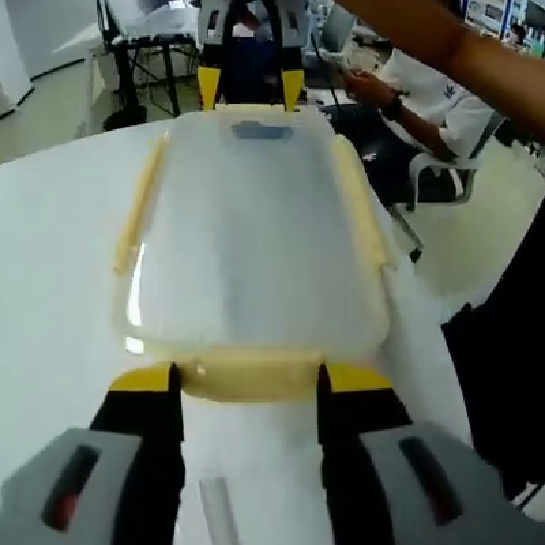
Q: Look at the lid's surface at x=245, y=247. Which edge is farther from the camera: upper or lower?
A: upper
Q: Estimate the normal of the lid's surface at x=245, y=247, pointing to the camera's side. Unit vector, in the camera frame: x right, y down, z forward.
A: [0.06, -0.43, -0.90]
